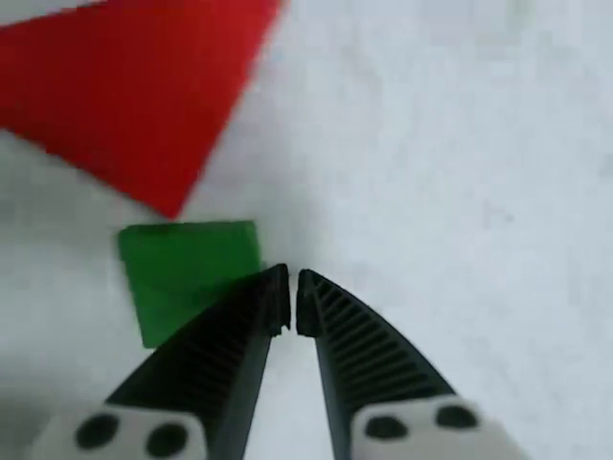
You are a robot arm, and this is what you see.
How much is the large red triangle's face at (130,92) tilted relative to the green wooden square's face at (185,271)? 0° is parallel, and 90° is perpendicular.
4°.
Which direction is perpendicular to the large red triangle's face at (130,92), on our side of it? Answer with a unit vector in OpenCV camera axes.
(0.04, 0.38, -0.92)
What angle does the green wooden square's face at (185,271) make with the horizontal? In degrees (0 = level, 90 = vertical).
2°.
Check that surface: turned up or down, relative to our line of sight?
Down.
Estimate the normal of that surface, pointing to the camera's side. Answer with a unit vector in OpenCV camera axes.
(0.02, 0.32, -0.95)
